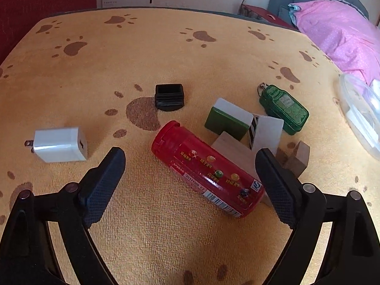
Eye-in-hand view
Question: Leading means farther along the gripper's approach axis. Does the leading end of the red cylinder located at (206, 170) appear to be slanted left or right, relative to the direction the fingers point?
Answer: left

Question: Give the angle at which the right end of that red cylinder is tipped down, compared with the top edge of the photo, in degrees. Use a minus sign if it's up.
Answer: 40

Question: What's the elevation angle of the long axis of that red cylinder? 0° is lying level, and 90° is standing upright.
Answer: 1 deg

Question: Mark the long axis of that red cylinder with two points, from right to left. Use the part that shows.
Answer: (254, 207) and (160, 130)

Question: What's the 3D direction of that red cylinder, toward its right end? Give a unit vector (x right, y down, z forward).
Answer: [0.74, 0.64, -0.21]

